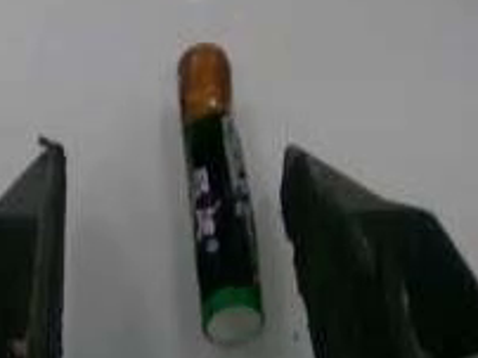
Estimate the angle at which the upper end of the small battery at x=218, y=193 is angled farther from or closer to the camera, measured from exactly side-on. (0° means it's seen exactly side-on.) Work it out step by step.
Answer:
Ends: upper x=199, y=45; lower x=237, y=343
Axis, lower to upper (right, down, forward): [-0.15, -0.79, 0.59]
Result: farther by 37 degrees
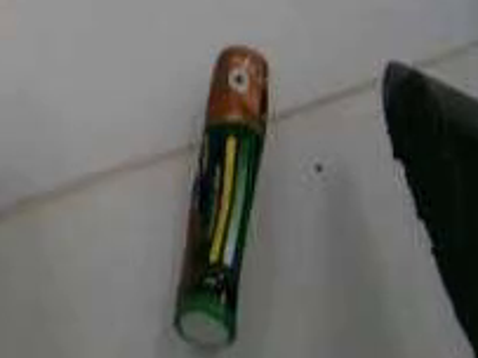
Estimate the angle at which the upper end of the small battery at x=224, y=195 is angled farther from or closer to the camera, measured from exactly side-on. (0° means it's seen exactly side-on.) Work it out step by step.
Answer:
Ends: upper x=248, y=47; lower x=199, y=345
Axis, lower to upper (right, down, forward): [0.18, -0.83, 0.53]
Result: farther by 32 degrees
